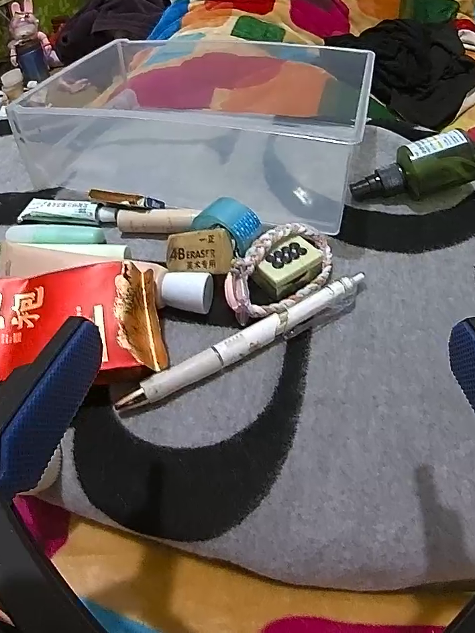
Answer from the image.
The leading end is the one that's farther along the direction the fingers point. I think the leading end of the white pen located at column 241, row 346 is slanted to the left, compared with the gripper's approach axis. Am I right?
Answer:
no
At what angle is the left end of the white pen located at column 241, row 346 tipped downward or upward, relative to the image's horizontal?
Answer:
downward by 28 degrees
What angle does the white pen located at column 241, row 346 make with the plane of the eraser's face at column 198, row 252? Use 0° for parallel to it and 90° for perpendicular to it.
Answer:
46 degrees
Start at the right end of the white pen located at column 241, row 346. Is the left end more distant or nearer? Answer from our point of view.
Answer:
nearer
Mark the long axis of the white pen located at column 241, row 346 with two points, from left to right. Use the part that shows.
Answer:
column 114, row 408 and column 365, row 276
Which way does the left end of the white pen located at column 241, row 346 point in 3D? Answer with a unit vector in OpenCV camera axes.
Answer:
(-0.85, 0.44, -0.29)
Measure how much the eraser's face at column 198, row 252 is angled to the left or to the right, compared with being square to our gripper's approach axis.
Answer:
to the left by 31 degrees
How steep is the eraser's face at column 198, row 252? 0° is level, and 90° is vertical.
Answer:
47 degrees
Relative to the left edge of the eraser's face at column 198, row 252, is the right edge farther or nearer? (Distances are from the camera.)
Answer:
nearer
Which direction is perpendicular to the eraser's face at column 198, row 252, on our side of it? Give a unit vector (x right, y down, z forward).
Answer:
(-0.54, 0.05, -0.84)
